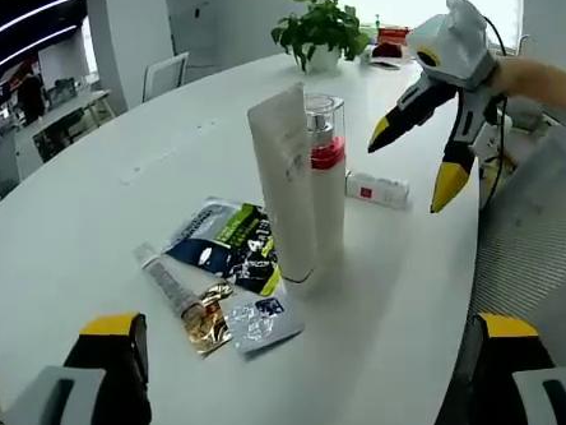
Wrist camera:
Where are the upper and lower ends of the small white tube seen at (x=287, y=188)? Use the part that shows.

(x=273, y=86) and (x=303, y=291)

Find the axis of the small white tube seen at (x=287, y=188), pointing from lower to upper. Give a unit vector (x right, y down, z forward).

[-0.13, -0.77, -0.62]

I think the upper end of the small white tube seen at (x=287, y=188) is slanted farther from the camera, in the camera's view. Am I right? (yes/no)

No.

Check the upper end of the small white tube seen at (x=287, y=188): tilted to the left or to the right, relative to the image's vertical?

Left.

